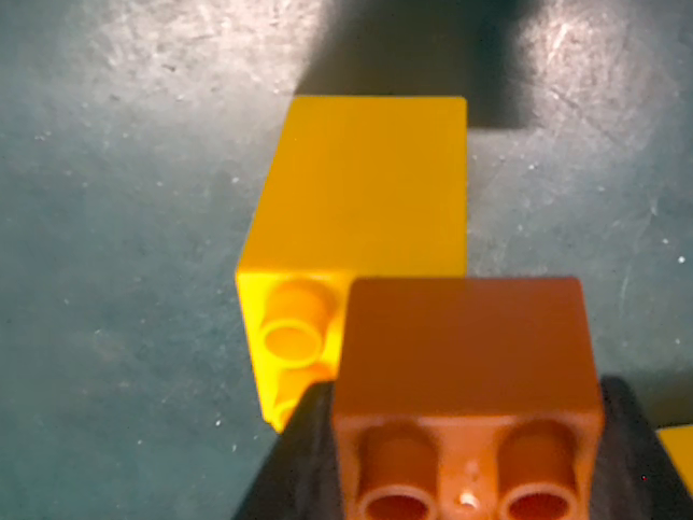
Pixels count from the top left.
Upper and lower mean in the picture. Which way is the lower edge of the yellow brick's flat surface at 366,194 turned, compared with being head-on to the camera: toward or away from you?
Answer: Toward me.
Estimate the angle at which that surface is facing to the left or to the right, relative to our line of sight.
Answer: To the left by 2 degrees.
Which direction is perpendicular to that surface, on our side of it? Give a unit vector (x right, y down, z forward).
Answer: (-0.05, -0.65, -0.76)
